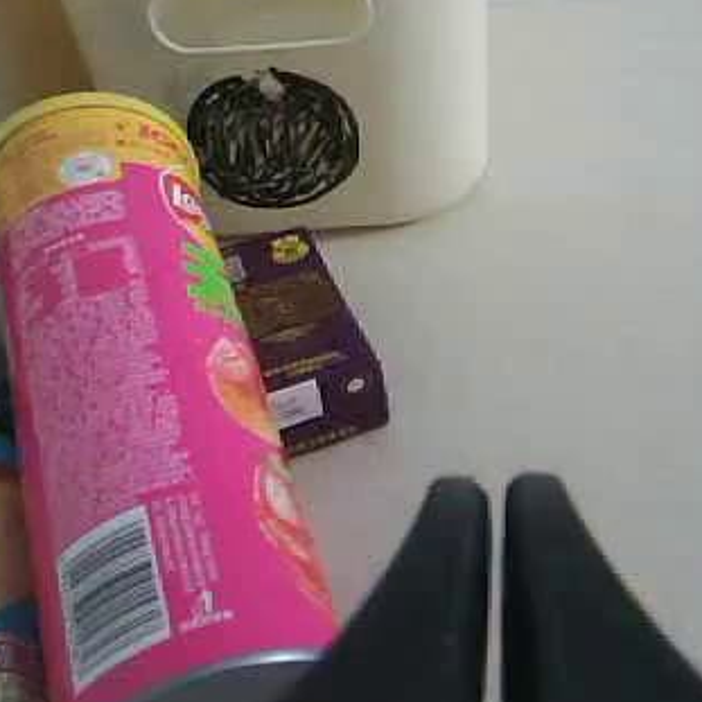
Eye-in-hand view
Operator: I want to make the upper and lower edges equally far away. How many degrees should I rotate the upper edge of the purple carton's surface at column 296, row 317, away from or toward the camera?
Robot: turn it 49 degrees toward the camera
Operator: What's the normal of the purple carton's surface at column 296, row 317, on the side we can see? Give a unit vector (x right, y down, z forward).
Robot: (-0.19, -0.72, -0.67)
